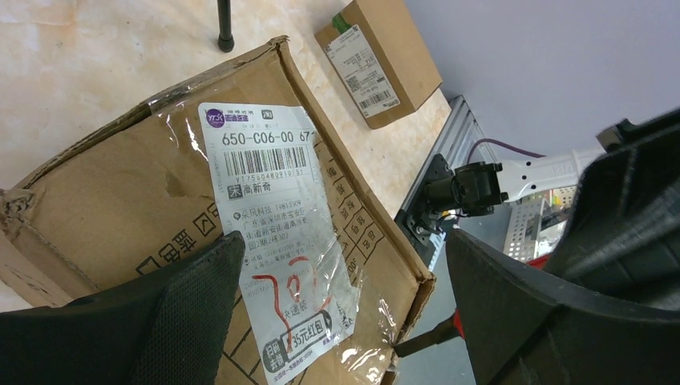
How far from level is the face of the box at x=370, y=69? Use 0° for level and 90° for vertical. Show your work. Normal (right, down, forward): x=-0.53, y=0.59, z=-0.60
Up: x=0.66, y=-0.17, z=-0.73
Result: 89 degrees
